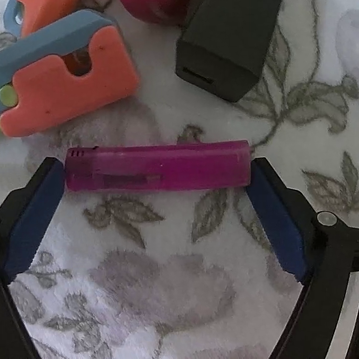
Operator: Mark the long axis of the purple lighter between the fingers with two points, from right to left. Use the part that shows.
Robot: 251,164 and 64,168
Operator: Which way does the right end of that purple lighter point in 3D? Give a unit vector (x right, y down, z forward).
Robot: [1.00, -0.03, -0.03]
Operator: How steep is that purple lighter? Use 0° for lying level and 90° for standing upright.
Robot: 1 deg
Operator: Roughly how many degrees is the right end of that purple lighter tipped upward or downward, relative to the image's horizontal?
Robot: 1 deg up
